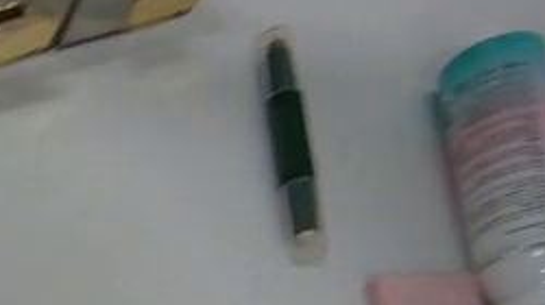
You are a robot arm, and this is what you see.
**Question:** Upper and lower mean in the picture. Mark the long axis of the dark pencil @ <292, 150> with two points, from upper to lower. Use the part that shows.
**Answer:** <271, 30> and <311, 263>

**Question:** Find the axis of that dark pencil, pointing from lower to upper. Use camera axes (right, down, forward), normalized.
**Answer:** (-0.20, -0.85, 0.48)

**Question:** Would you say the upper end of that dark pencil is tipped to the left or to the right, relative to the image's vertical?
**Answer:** To the left.

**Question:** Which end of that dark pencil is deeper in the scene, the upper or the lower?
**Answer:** The upper end.

